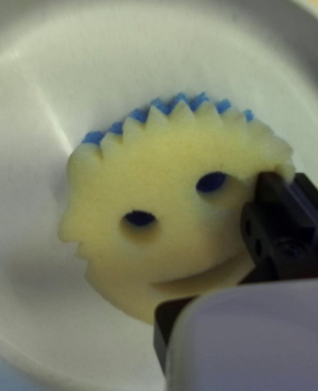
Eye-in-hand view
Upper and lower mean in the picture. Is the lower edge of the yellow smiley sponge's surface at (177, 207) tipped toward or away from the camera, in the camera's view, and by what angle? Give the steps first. Normal (right, down, forward): [0.03, 0.44, -0.90]
Result: Away from the camera by 28 degrees.
